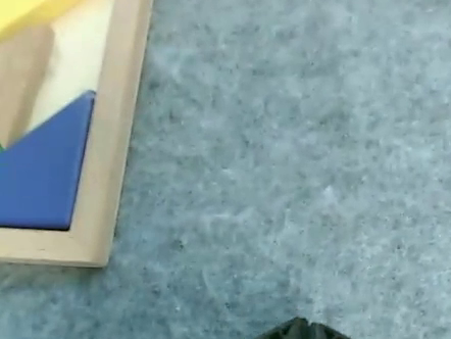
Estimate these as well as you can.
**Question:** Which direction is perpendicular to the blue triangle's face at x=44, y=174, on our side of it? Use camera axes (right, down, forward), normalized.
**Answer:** [-0.18, -0.40, -0.90]

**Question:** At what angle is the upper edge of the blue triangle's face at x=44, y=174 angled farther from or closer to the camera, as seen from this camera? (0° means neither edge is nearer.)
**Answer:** farther by 25 deg

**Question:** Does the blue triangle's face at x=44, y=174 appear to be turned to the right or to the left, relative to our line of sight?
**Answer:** left

